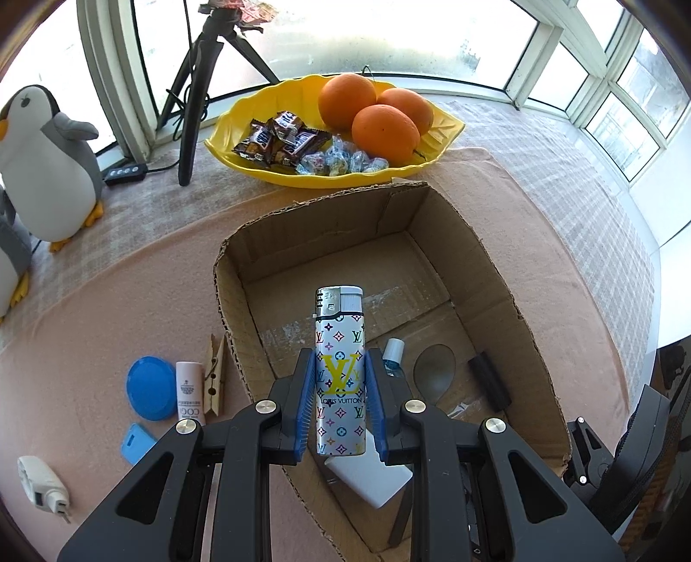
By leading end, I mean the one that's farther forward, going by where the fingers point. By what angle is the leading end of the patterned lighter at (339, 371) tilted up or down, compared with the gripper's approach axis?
58 deg up

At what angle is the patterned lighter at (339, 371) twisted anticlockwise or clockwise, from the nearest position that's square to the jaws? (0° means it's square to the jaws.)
1 deg anticlockwise

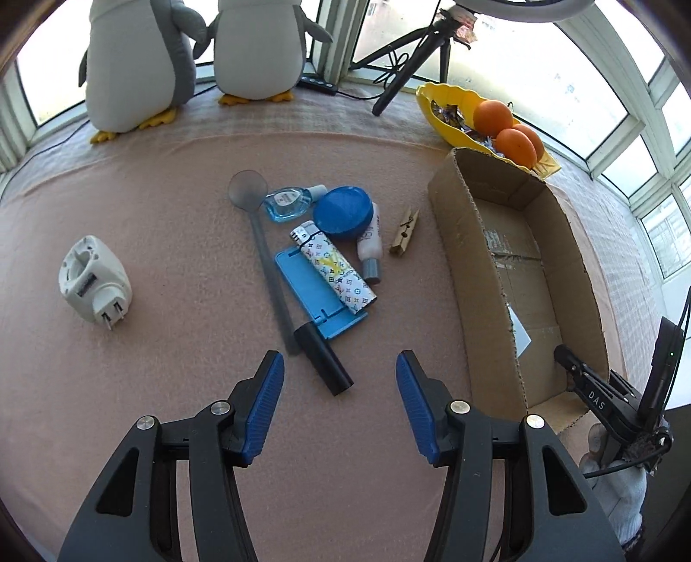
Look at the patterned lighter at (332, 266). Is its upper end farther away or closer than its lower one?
Farther away

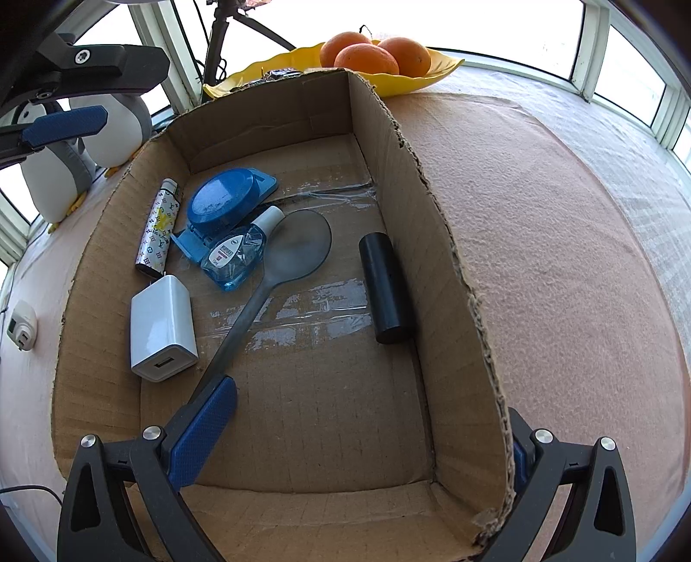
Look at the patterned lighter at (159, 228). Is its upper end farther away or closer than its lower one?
Farther away

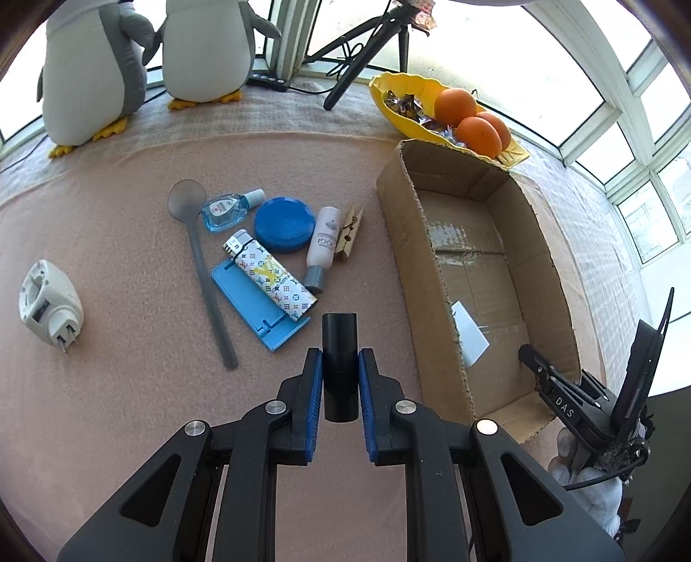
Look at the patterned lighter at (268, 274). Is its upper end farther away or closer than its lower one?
Farther away

